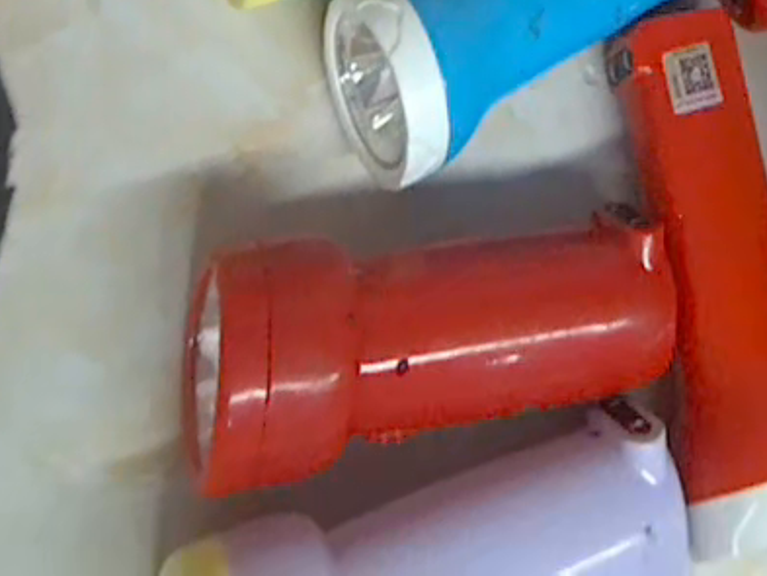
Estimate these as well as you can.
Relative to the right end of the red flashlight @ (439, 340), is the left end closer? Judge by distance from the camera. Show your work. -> Ends: left (185, 397); right (675, 286)
Axis, right to left (right, down, forward): (-0.93, 0.11, -0.36)
Result: Yes
